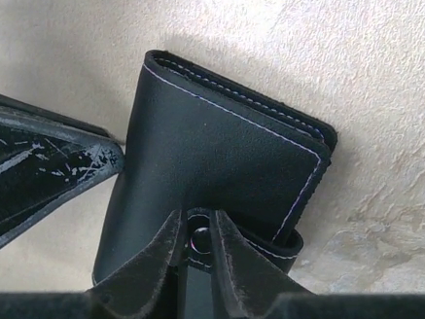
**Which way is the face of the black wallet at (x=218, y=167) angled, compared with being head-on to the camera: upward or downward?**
Down

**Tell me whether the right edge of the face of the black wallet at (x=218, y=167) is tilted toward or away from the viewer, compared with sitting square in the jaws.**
Toward

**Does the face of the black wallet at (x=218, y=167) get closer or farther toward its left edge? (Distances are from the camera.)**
Farther

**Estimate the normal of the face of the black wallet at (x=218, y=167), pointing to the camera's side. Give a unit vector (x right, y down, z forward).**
[-0.30, 0.27, -0.91]

